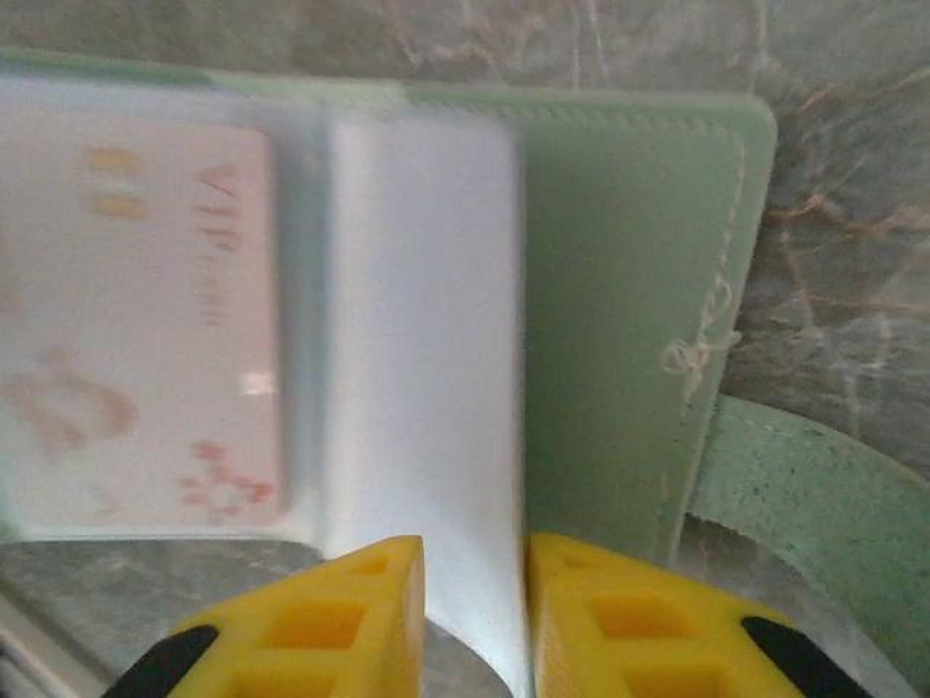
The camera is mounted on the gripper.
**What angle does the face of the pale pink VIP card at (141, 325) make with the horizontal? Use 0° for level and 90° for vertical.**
18 degrees.

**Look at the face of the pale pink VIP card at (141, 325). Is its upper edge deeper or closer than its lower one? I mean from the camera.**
Closer.

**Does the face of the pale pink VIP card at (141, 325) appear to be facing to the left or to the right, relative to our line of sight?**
To the left.

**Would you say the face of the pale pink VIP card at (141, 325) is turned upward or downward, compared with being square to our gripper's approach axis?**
Upward.

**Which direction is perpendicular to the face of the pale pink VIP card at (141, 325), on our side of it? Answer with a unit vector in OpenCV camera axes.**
[-0.15, 0.29, -0.94]

